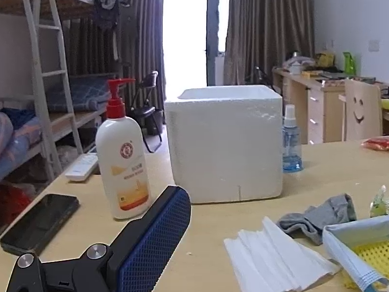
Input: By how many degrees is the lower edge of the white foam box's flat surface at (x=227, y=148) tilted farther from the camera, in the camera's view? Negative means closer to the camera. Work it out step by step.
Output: Normal (right, down, forward): [-0.06, 0.30, -0.95]
Result: 18
